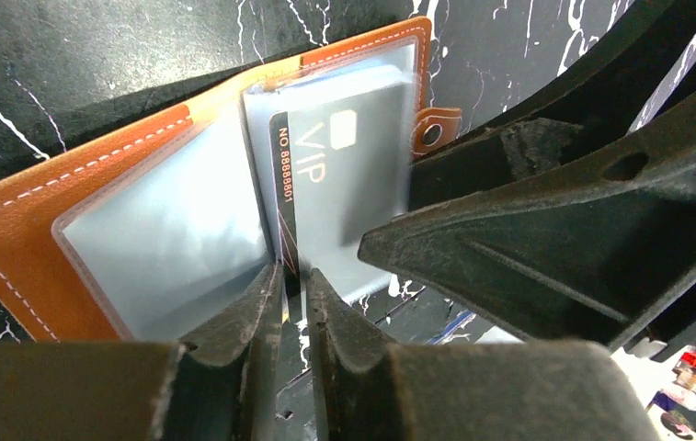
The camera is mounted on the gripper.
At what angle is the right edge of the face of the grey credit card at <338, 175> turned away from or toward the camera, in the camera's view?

away from the camera by 41°

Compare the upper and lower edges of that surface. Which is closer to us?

the upper edge

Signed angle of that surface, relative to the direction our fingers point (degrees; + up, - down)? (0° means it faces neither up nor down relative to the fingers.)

21

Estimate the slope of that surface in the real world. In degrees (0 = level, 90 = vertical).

3°

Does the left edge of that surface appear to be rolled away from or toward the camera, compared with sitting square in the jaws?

toward the camera

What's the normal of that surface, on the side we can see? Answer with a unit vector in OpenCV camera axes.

x=0.64, y=0.41, z=-0.65

